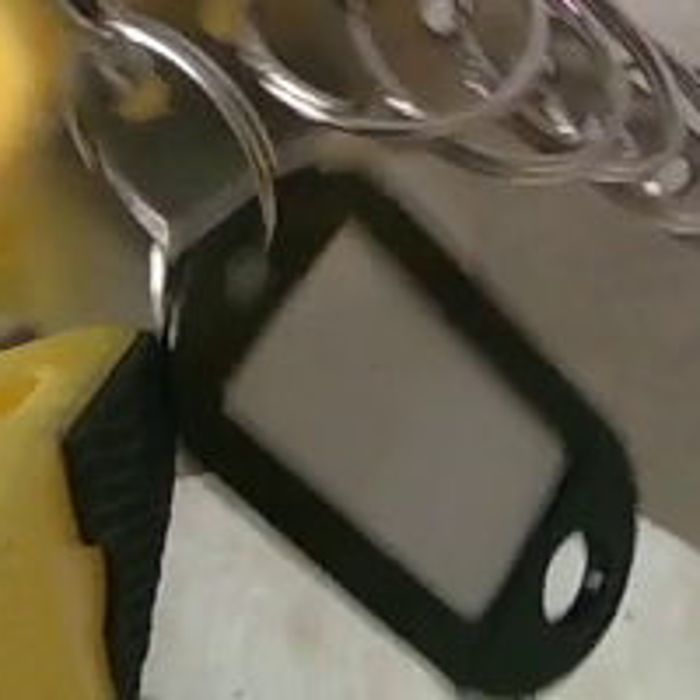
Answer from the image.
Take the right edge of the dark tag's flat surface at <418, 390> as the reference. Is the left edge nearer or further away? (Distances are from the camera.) Nearer.
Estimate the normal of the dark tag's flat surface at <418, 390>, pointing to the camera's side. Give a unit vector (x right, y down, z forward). [0.39, 0.28, -0.88]
